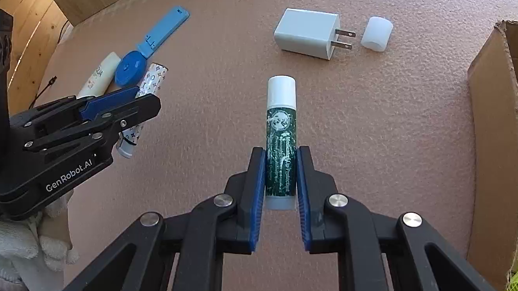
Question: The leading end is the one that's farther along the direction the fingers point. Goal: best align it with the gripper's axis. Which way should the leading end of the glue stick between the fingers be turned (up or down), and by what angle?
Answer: Turn it 45° down

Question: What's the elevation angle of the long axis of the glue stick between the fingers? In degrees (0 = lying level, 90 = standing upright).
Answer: 4°

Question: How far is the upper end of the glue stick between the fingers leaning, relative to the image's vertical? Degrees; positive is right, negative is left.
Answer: 0

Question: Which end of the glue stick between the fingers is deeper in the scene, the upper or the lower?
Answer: Upper

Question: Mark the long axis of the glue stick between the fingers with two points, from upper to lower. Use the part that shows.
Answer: 281,75 and 281,209

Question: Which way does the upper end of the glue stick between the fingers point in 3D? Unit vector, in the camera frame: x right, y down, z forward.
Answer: x=0.04, y=-0.95, z=0.30

